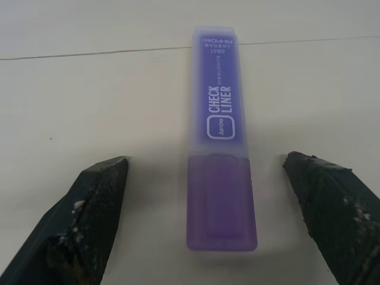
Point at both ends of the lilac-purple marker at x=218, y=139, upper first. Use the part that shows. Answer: x=215, y=25 and x=221, y=250
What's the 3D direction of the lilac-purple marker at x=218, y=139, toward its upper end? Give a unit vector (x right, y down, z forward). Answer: x=0.03, y=-0.88, z=0.48
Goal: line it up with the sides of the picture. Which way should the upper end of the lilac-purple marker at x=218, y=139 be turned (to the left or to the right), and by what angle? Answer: turn it right by 2°
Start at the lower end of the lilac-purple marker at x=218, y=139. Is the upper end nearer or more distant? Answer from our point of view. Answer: more distant
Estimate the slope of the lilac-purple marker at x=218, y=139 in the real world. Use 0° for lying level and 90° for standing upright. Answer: 1°
